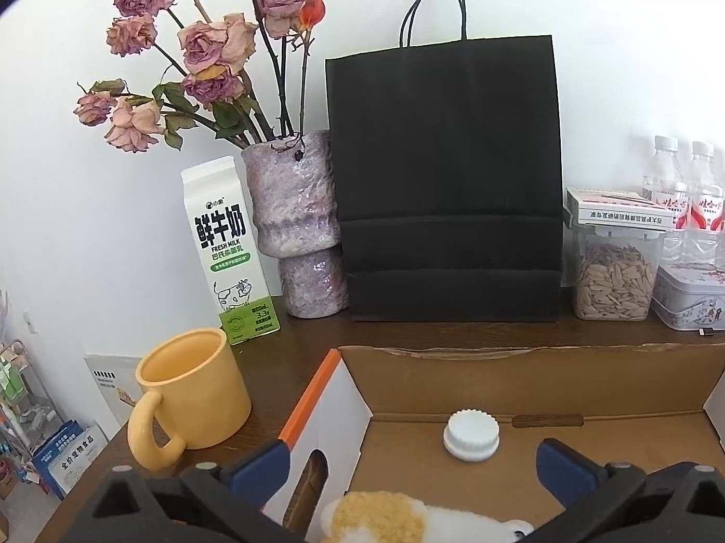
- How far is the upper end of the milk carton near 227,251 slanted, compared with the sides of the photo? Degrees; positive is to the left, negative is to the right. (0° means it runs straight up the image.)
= 16
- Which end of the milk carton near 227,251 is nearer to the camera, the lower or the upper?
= upper
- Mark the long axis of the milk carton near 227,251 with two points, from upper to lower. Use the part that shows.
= 204,163 and 256,339
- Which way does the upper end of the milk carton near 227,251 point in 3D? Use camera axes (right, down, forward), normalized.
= x=-0.20, y=-0.93, z=-0.30
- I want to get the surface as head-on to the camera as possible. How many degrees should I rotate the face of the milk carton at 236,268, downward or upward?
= turn it 13 degrees up
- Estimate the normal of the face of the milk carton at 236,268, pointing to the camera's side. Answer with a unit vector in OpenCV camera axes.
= x=0.34, y=0.24, z=-0.91
